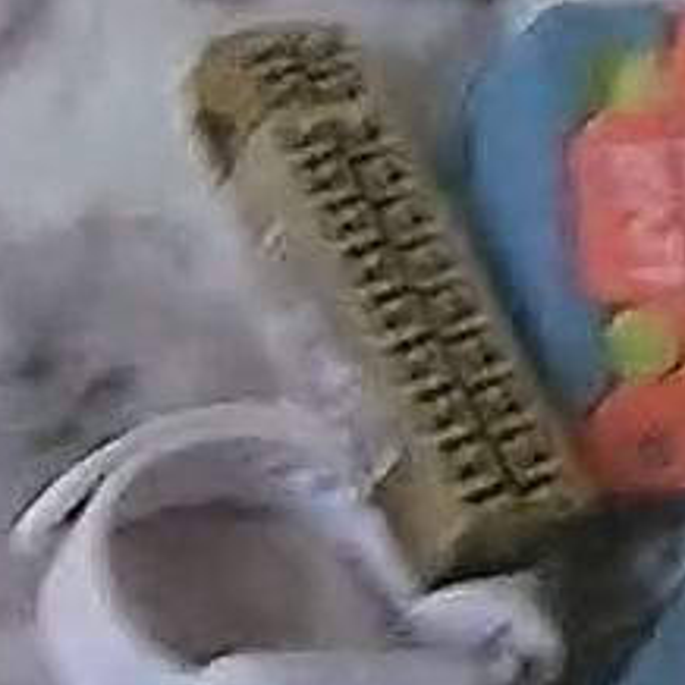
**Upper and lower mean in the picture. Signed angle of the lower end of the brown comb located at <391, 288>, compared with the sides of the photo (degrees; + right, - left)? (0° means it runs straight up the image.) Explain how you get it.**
Ends: lower <530, 557>; upper <254, 17>
Result: 27

